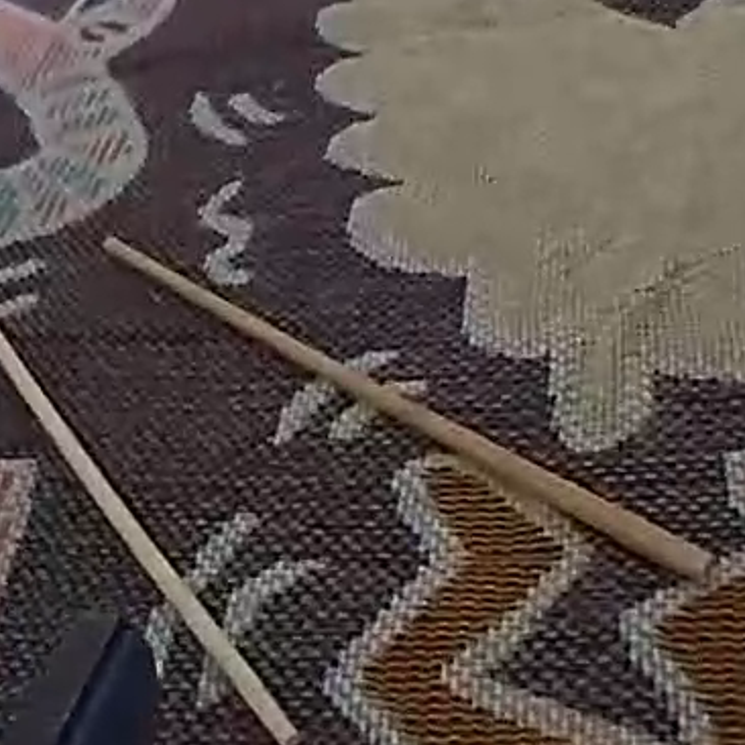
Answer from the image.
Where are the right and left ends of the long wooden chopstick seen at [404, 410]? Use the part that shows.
[708, 572] and [102, 242]
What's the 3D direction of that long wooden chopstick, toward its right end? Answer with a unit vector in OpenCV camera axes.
(0.70, 0.37, -0.62)
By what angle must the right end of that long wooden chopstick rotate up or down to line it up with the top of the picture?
turn it up by 29 degrees
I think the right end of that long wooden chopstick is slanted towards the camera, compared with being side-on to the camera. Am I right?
yep
